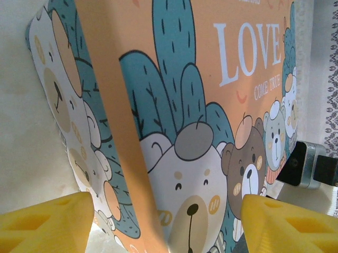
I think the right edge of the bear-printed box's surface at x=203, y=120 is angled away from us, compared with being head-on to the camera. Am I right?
Yes.

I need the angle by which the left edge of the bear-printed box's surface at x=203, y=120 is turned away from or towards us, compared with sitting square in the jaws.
Towards by 44°.

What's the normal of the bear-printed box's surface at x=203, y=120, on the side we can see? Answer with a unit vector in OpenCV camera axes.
(0.70, 0.06, -0.71)

